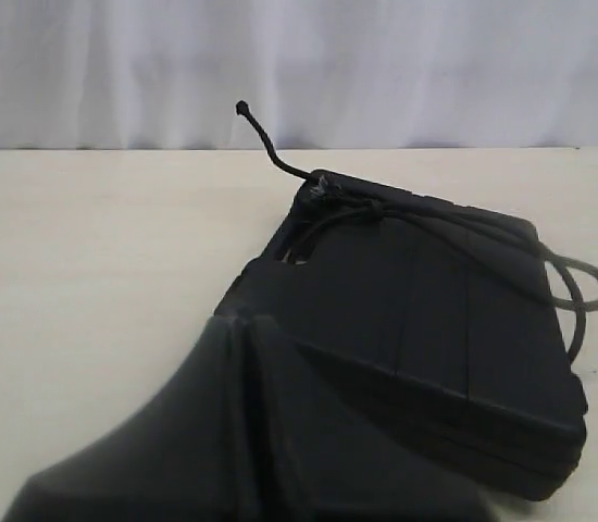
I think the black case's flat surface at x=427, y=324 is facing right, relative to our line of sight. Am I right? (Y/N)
Y
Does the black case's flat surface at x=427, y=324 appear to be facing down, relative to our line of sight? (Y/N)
N
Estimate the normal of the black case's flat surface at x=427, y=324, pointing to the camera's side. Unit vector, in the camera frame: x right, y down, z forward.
[0.14, -0.81, -0.57]
